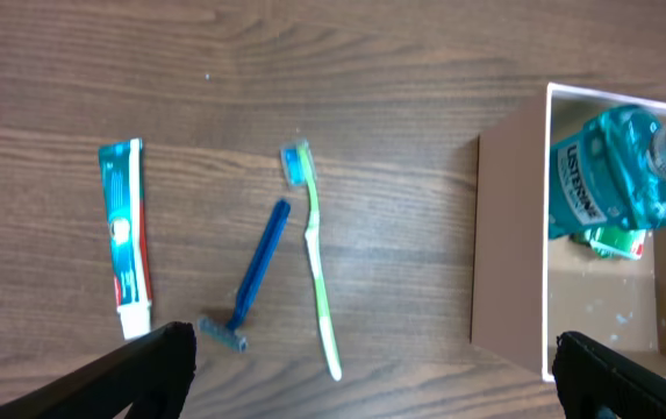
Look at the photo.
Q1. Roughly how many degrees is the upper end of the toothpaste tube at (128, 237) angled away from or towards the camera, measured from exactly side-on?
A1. 11 degrees away from the camera

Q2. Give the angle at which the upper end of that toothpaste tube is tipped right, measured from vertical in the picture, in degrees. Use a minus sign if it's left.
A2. -5

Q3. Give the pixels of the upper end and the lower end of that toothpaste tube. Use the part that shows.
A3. (119, 138) and (137, 337)

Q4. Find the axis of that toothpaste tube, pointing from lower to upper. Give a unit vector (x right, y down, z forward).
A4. (-0.17, -0.97, 0.18)

